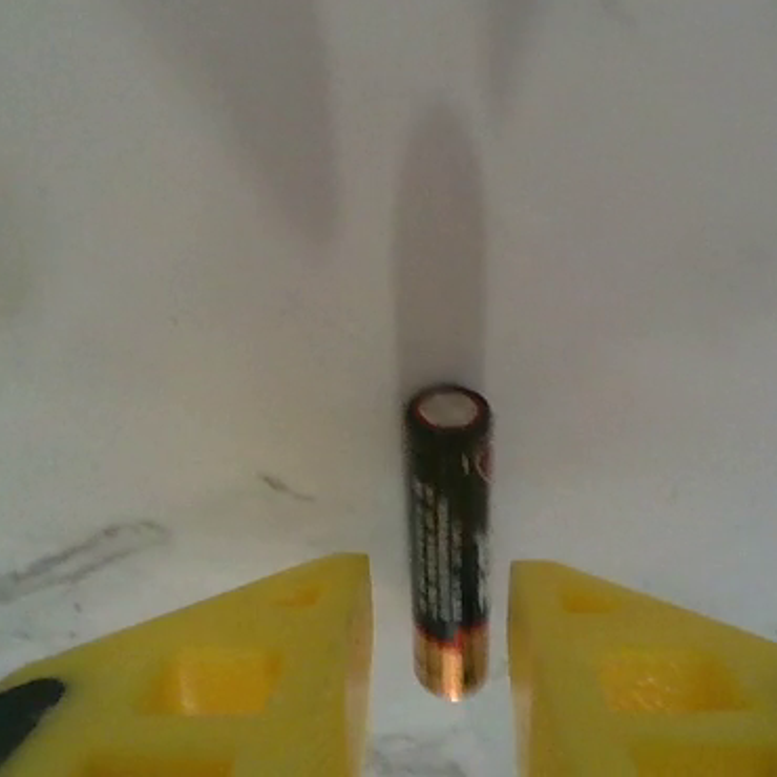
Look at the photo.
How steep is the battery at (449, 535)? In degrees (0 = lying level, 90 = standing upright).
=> 1 deg.
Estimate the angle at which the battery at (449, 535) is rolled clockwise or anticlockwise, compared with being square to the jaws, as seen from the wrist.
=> 1 deg anticlockwise.
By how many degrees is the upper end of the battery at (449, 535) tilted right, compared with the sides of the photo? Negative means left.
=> -1
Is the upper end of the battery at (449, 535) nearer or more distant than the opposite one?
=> Nearer.
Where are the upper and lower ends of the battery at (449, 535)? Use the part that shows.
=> (447, 385) and (451, 700)
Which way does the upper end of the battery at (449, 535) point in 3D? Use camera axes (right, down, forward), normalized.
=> (-0.05, -0.83, -0.55)
